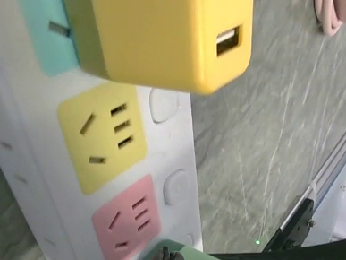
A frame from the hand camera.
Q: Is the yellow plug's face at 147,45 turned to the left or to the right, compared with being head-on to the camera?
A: To the left
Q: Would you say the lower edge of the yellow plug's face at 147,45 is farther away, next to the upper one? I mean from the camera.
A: Yep
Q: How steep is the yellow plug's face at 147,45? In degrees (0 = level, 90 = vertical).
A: 86°
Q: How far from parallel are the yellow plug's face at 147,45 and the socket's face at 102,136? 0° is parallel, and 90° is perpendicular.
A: 84°
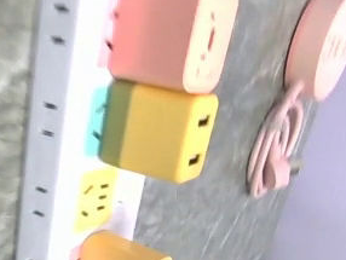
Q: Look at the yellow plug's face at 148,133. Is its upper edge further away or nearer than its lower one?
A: Nearer
